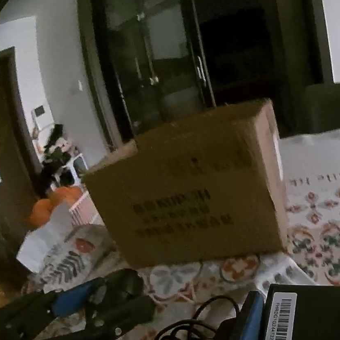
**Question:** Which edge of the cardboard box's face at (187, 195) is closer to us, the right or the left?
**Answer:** The right edge.

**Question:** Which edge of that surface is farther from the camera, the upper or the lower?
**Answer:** The lower edge.

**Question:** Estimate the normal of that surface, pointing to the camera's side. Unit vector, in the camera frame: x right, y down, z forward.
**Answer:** x=-0.39, y=0.42, z=-0.82

